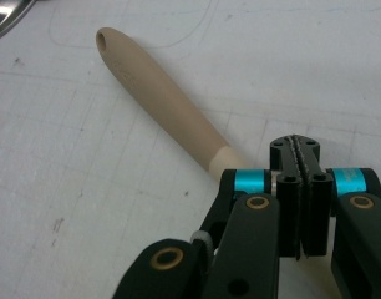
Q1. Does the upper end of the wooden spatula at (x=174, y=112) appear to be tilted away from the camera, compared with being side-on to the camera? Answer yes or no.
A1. yes

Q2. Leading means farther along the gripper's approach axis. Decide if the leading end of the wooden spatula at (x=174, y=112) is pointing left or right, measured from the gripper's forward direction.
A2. left

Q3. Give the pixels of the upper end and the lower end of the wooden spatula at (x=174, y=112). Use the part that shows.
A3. (x=97, y=31) and (x=238, y=178)

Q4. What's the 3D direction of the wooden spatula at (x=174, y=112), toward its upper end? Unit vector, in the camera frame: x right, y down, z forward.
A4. (-0.61, -0.68, 0.41)

